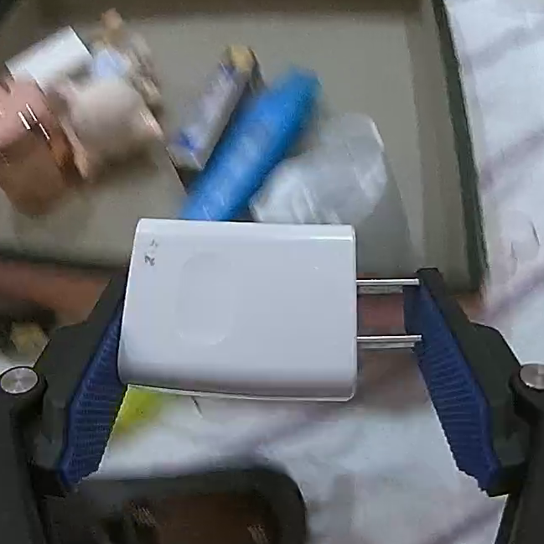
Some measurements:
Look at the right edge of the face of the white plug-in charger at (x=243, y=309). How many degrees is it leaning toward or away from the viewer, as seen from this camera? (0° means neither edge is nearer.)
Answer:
1 degree away
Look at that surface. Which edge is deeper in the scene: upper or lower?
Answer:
upper
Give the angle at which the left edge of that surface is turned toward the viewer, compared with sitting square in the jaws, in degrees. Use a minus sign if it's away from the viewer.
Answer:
3
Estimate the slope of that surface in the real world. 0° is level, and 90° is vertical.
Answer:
12 degrees
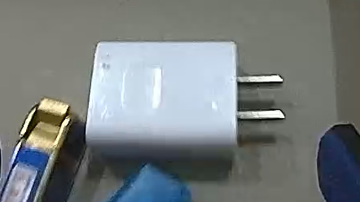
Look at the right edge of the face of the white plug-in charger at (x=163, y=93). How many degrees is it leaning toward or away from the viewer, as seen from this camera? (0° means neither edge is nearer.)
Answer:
6 degrees toward
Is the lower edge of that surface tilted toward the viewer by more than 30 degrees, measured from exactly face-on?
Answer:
no
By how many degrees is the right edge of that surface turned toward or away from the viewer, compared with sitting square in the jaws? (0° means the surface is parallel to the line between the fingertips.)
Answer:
7 degrees toward
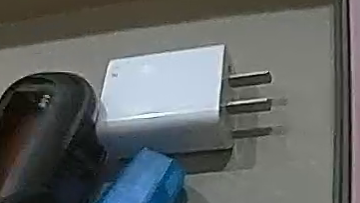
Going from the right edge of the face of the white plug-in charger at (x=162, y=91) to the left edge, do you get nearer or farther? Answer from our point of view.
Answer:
farther
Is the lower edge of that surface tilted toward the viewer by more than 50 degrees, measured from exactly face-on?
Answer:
no
